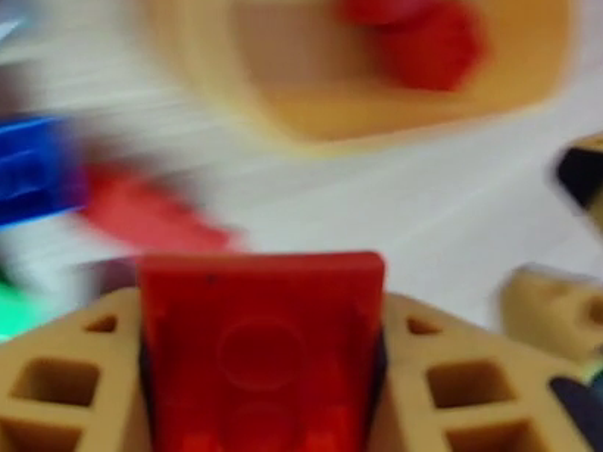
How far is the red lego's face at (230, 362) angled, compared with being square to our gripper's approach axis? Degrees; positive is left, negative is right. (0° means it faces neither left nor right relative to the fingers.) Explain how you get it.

Normal (right, down, forward): x=0.10, y=0.22, z=-0.97
Fingers: x=-0.06, y=-0.73, z=0.68
Result: -2

